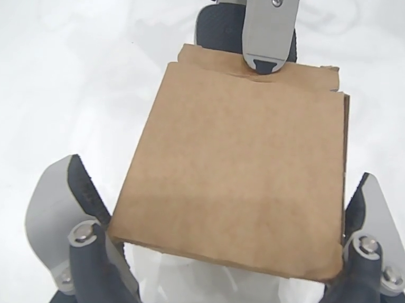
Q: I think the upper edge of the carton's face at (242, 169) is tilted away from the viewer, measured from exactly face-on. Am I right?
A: yes
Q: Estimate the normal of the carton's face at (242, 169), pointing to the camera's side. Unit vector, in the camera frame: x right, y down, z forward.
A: [-0.08, -0.46, -0.88]
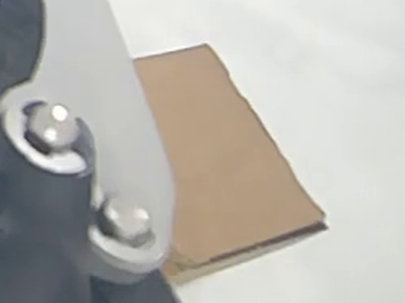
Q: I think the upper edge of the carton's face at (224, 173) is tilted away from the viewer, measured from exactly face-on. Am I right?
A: yes
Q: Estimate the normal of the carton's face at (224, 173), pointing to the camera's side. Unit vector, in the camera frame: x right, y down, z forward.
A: [0.54, -0.36, -0.76]
